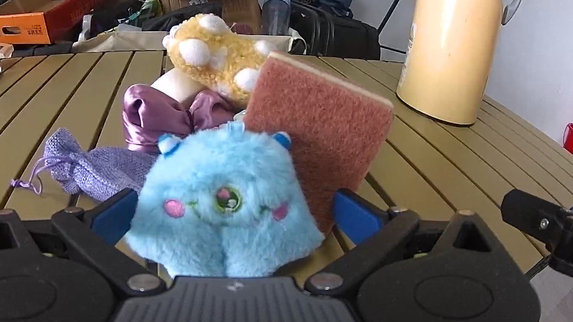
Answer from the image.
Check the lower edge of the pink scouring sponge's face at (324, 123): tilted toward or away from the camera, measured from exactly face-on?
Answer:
away
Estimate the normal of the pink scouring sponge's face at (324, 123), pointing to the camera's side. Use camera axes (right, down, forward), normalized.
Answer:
x=-0.02, y=0.43, z=-0.90
